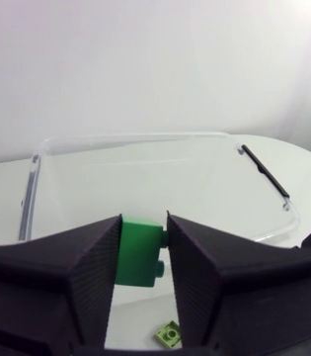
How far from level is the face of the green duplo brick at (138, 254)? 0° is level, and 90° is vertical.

51 degrees

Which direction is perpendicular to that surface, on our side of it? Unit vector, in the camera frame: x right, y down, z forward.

(0.11, 0.05, -0.99)

